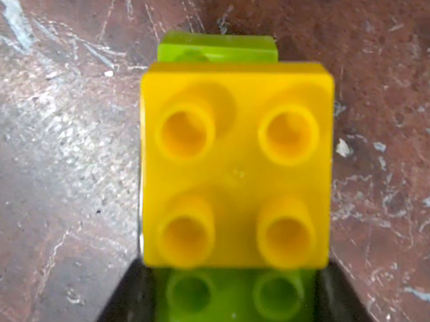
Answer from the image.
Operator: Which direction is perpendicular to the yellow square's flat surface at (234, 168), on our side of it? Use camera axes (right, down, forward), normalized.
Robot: [-0.02, 0.31, -0.95]
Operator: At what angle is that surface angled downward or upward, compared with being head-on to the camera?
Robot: Down by 19°.
